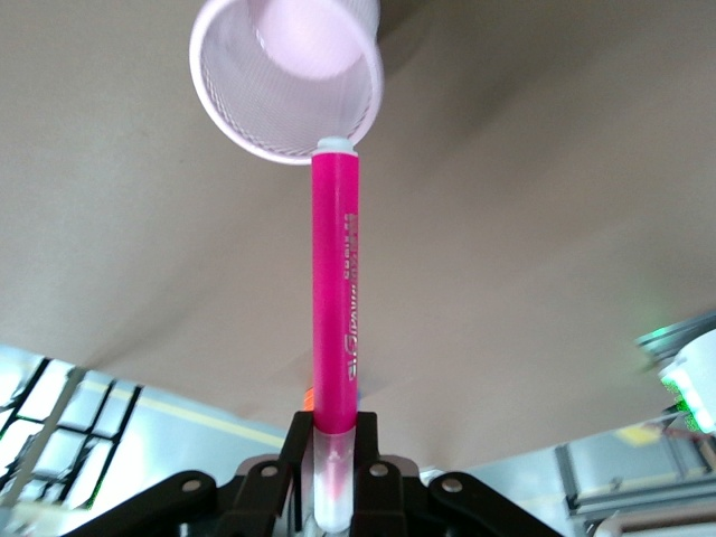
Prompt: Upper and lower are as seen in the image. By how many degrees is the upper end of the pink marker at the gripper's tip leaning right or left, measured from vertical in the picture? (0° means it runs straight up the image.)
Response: 0°.

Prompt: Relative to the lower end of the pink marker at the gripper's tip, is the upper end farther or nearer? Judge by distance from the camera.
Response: Nearer.

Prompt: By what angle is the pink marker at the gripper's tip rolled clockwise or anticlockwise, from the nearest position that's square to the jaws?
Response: 2° clockwise.

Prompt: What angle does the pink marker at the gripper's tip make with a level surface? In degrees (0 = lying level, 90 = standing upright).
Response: 41°.

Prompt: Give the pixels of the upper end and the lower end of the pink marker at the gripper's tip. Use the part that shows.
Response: (335,138) and (334,532)

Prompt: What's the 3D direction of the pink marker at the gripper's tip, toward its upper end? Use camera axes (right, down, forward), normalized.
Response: x=0.01, y=-0.99, z=-0.15

